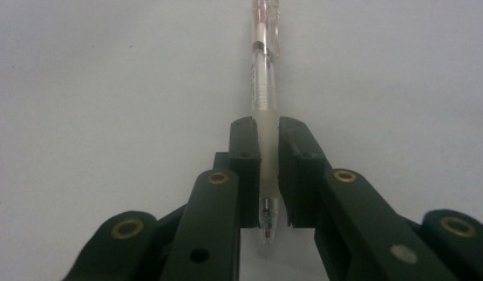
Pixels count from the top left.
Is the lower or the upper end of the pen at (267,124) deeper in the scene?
Upper.
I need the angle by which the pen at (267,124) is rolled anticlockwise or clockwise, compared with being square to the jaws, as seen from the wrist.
Anticlockwise by 1°.
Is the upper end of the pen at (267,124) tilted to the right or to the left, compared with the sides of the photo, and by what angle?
Left by 2°.
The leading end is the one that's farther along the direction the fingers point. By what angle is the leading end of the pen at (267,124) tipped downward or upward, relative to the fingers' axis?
Up by 51°.
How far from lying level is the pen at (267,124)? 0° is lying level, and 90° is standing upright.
4°.
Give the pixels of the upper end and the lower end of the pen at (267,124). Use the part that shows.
(262,0) and (271,242)
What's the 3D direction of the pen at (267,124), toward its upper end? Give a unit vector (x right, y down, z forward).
x=0.00, y=-0.93, z=0.37
